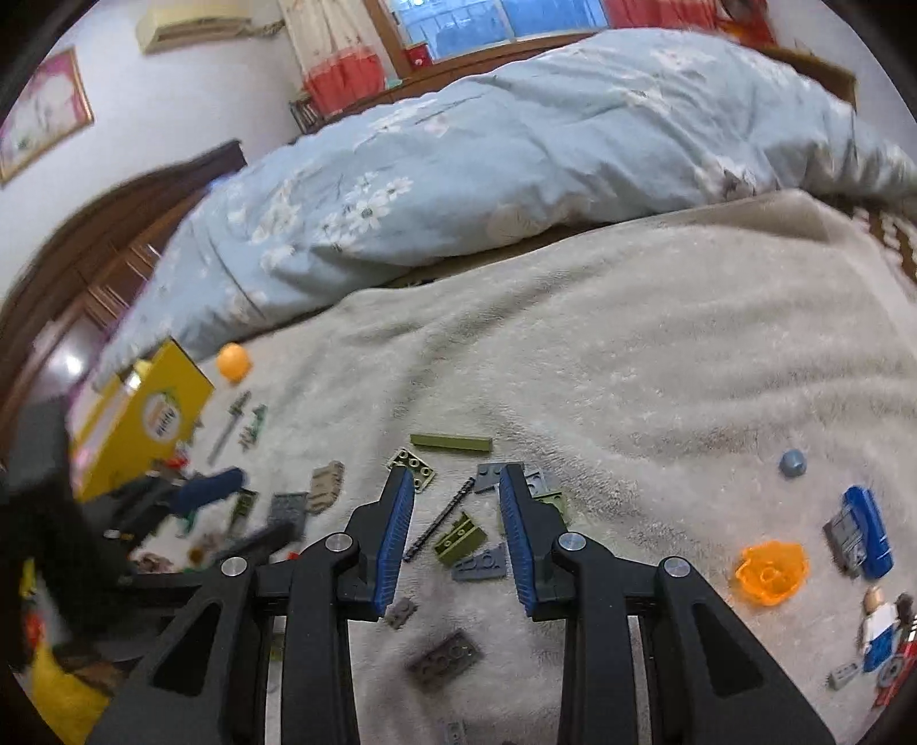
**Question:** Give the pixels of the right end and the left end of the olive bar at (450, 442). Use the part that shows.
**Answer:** (492, 445) and (409, 438)

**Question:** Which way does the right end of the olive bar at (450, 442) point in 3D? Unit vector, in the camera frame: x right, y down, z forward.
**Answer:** [0.89, -0.02, -0.45]

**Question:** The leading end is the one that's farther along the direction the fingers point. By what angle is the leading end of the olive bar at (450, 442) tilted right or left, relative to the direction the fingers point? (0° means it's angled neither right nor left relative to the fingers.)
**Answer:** left by 64°

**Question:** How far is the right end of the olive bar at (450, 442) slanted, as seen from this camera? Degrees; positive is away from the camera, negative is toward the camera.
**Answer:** -28

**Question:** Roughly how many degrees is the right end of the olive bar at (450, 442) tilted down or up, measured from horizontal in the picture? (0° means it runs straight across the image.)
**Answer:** down by 5°

